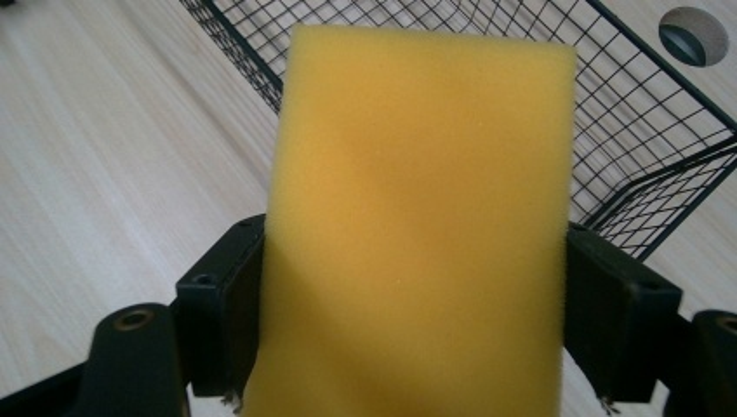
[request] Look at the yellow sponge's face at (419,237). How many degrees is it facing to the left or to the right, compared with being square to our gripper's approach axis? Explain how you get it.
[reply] Normal (right, down, forward): [-0.03, -0.05, -1.00]
Fingers: [-0.01, -0.31, 0.95]
Result: 2 degrees to the left
